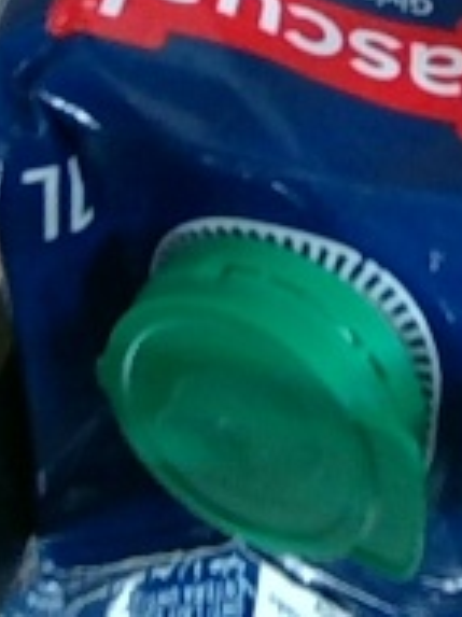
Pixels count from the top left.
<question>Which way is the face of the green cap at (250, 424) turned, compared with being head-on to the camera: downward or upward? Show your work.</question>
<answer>Normal (right, down, forward): (-0.32, 0.69, -0.65)
Result: Down.</answer>
